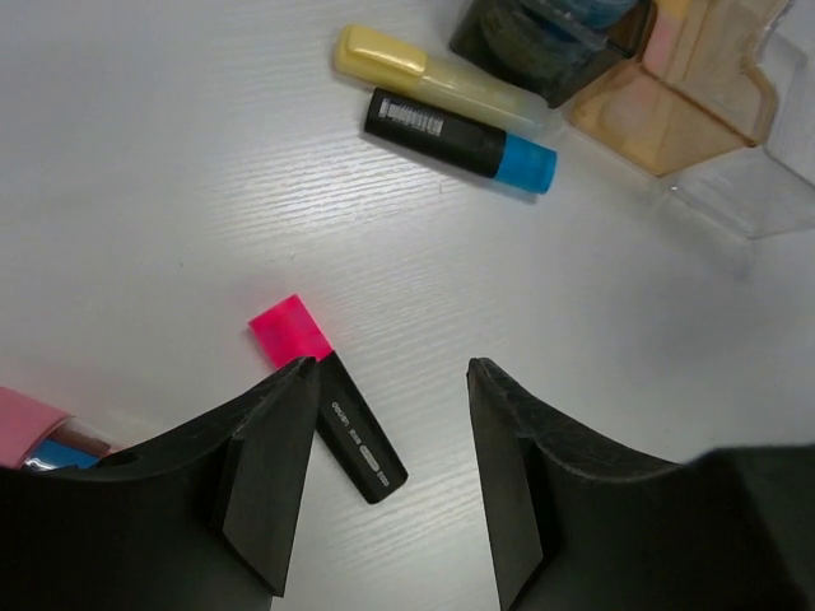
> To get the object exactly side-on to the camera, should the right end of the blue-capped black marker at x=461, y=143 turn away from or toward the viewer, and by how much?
Turn it toward the viewer by 10°.
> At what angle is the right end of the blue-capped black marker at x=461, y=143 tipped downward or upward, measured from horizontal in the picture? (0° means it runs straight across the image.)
Downward by 21°.
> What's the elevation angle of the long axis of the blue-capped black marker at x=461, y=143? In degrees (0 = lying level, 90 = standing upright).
4°.
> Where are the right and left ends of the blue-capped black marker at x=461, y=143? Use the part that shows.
x=553, y=178 and x=367, y=108
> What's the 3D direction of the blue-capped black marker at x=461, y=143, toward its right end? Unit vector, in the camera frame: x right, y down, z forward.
[0.94, 0.29, 0.18]
